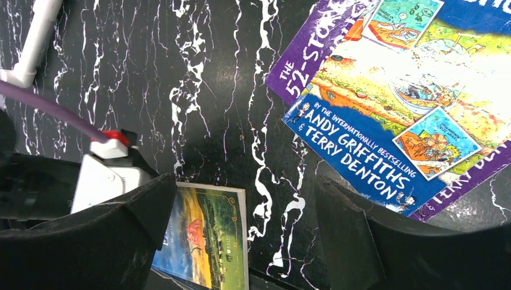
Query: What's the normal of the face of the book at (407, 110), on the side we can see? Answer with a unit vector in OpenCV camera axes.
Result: x=-0.54, y=0.08, z=-0.84
